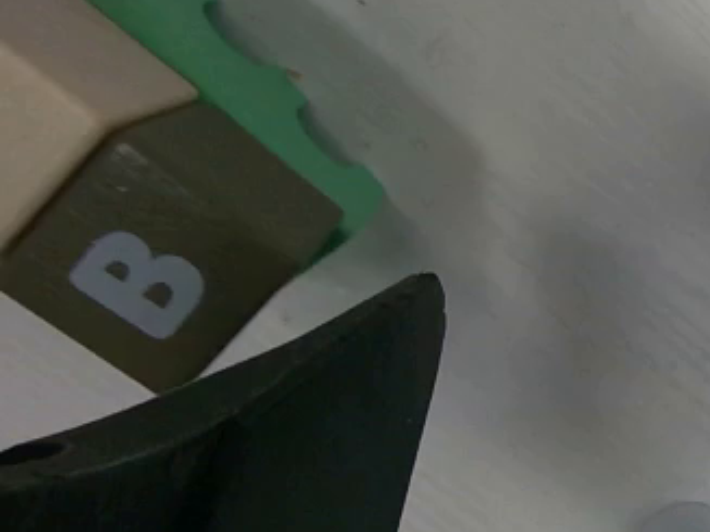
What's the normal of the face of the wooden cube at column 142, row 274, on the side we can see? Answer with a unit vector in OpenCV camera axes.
[-0.20, 0.29, -0.93]
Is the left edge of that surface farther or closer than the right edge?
farther
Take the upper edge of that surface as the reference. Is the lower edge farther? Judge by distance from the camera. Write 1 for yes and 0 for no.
1
